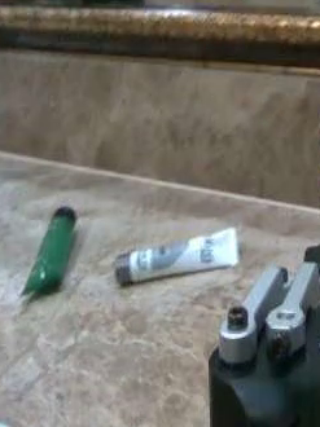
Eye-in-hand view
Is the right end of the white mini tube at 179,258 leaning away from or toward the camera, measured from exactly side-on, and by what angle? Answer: toward by 3°
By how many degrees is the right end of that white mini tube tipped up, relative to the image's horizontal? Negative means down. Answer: 10
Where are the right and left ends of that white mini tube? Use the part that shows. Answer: 237,248 and 114,269
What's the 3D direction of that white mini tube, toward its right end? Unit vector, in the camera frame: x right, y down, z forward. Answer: x=0.99, y=-0.09, z=-0.08
